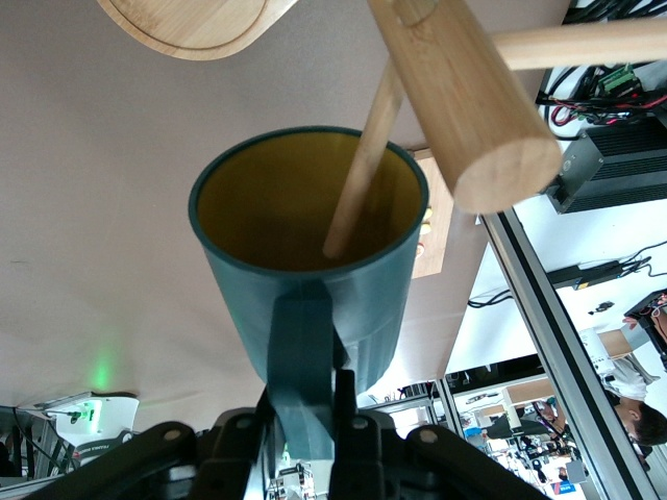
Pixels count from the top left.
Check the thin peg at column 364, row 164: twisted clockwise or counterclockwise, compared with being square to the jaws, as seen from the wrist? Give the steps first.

Ends: lower column 330, row 259; upper column 402, row 60
Axis, upper to lower (right, down, forward): (-0.24, 0.66, 0.71)
Fingers: (0.01, -0.08, 1.00)
Result: clockwise

